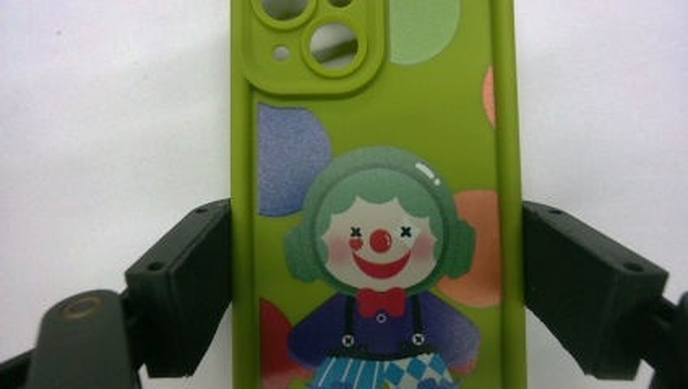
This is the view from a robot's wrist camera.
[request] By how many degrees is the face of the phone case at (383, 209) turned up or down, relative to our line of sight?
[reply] 0 deg.
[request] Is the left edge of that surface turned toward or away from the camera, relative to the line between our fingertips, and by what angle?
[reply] 0 deg.
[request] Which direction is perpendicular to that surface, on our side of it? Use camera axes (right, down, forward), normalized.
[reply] x=0.00, y=-0.04, z=-1.00
